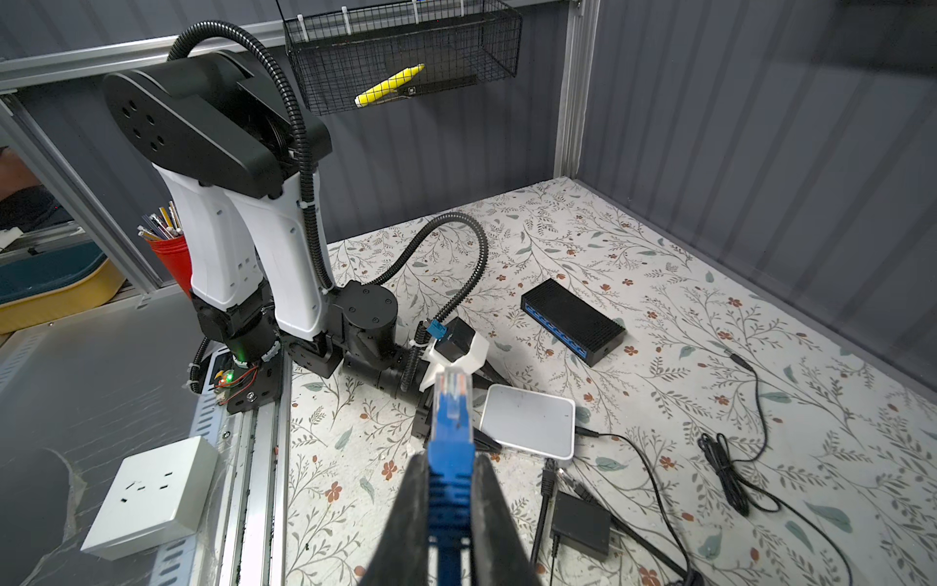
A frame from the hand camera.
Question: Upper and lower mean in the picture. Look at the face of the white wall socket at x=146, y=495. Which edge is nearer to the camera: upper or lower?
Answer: the lower edge

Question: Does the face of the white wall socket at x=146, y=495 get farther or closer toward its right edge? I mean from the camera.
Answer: closer

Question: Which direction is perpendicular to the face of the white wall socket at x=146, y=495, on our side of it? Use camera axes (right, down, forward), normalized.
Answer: (-0.07, -0.75, -0.66)

